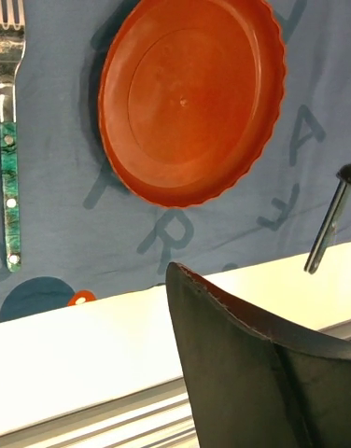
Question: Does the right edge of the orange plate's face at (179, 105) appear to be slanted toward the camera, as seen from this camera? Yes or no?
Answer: no

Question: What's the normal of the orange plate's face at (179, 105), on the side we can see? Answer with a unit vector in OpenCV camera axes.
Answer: x=0.57, y=0.35, z=-0.74

